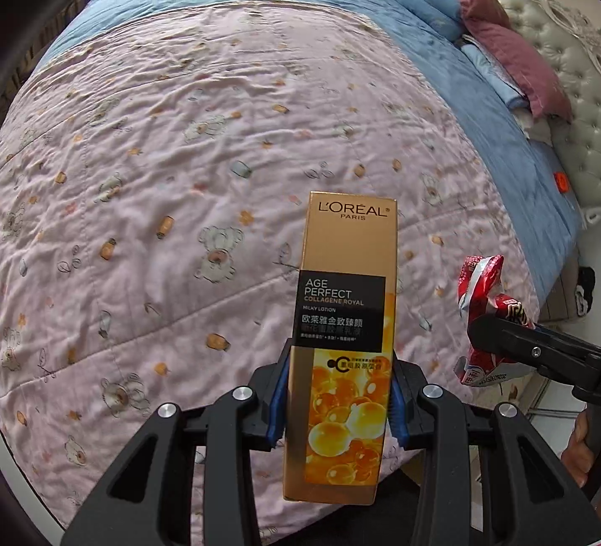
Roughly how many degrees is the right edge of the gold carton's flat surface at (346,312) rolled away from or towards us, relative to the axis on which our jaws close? towards by 1°
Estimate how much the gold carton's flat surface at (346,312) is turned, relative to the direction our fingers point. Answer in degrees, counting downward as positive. -27
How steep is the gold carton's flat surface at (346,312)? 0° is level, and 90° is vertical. 23°
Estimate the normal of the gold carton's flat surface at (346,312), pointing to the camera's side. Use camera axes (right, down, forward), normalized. x=-0.14, y=-0.24, z=-0.96
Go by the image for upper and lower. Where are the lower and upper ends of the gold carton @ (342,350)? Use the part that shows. (333,504) and (349,193)
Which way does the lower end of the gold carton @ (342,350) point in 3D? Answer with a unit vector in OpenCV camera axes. x=-0.08, y=0.98, z=-0.20
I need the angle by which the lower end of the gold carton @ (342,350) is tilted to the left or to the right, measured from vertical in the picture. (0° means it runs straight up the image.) left by 3°
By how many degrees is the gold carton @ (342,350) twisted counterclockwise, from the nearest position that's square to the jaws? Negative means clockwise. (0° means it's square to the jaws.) -3
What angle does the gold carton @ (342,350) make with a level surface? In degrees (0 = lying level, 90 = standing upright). 2°
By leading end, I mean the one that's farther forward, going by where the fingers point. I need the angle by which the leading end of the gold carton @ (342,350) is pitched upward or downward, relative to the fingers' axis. up by 64°
